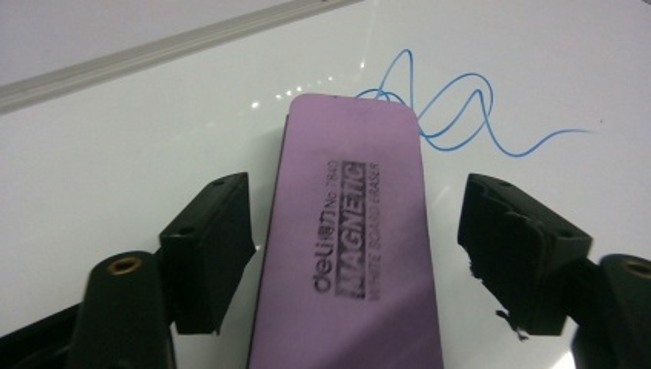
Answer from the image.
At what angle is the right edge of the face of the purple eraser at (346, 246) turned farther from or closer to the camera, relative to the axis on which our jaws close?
4° farther
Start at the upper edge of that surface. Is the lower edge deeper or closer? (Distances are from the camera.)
closer
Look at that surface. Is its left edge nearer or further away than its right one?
nearer
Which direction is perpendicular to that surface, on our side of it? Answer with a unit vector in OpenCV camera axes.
[0.08, -0.53, -0.84]
